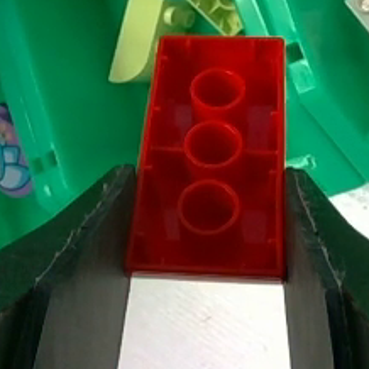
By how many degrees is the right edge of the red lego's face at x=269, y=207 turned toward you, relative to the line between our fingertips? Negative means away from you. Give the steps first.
Normal (right, down, forward): x=-0.06, y=-0.47, z=-0.88
Line between the fingertips: x=1.00, y=0.01, z=-0.08
Result: -1
